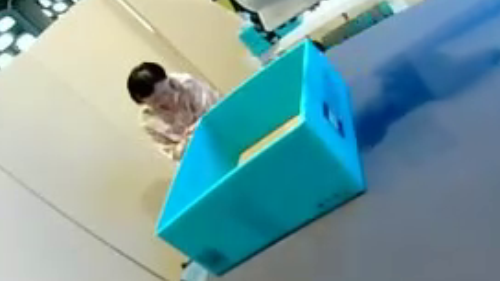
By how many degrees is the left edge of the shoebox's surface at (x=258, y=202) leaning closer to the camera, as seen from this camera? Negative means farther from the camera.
-3
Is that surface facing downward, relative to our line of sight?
yes
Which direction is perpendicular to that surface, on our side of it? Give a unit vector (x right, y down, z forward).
(-0.07, 0.55, -0.84)
